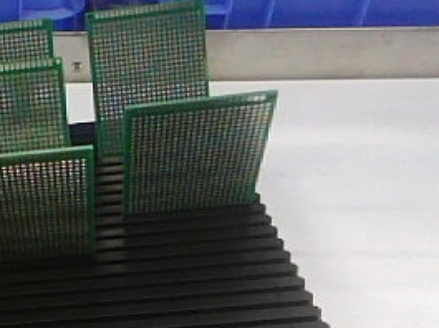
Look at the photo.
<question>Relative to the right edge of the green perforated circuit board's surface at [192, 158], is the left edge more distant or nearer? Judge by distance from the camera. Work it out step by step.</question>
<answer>Normal (right, down, forward): [0.28, 0.75, -0.60]
Result: Nearer.</answer>
